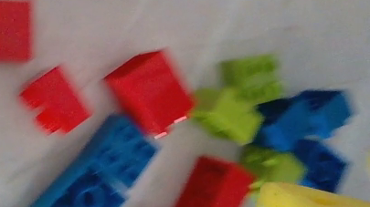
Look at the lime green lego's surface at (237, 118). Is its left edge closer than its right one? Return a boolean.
true
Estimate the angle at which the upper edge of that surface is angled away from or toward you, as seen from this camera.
4 deg toward
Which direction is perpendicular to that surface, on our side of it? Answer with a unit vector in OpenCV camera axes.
x=0.56, y=0.02, z=-0.83
